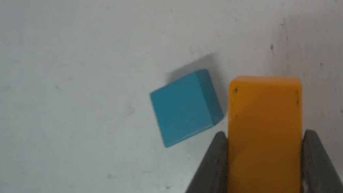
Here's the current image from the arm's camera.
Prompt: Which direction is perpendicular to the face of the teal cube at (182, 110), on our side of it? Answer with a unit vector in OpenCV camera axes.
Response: (-0.45, 0.18, -0.87)

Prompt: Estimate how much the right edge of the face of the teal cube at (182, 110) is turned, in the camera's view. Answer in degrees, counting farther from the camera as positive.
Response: -25

